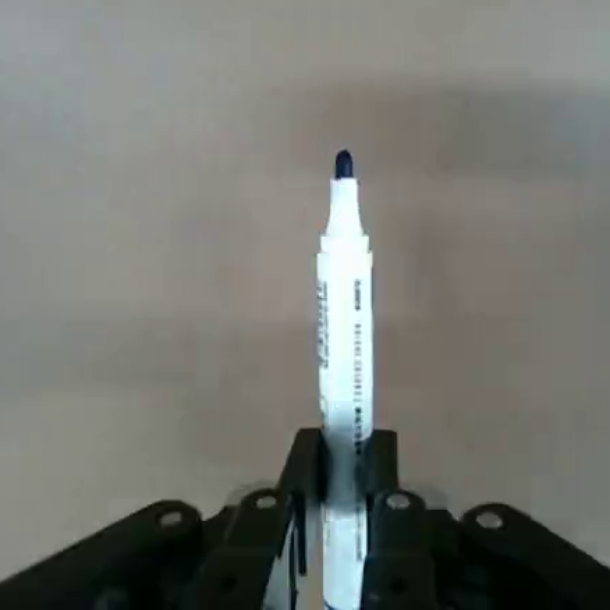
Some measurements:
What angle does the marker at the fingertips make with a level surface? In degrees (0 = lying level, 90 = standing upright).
13°.
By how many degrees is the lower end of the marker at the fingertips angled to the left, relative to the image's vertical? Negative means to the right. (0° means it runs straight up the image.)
0
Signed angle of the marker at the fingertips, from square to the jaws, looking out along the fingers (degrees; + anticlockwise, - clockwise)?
-1
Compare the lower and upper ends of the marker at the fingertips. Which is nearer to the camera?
Upper.
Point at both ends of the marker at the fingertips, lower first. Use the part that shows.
345,609 and 347,151
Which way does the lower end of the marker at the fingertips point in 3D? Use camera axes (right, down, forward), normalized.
(0.01, 0.99, 0.14)
